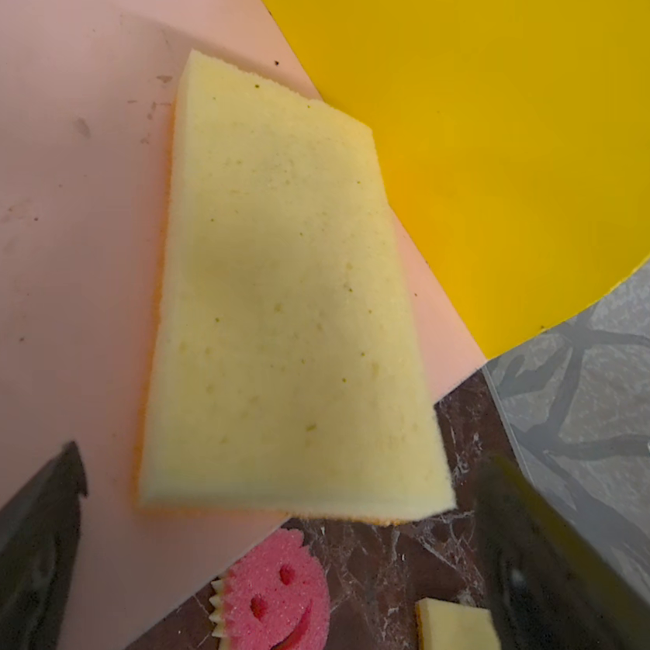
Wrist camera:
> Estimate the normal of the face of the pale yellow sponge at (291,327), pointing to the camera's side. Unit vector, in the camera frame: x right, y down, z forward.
x=0.52, y=-0.39, z=-0.76
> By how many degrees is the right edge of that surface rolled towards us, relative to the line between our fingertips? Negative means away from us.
-26
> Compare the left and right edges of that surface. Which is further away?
the right edge
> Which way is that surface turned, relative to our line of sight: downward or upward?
upward
